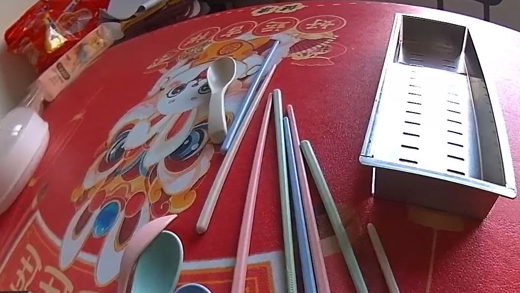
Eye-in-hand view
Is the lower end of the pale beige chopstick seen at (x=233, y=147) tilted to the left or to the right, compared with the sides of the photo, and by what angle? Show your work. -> Ends: lower (x=199, y=233); upper (x=275, y=66)
Result: left by 25 degrees
